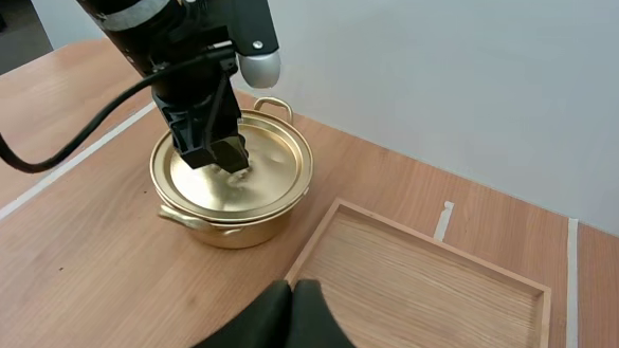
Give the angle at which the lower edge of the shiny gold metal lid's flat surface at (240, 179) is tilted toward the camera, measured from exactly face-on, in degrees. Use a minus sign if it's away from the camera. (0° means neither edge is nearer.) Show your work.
Normal (right, down, forward): (0.09, -0.69, -0.72)
Result: 43

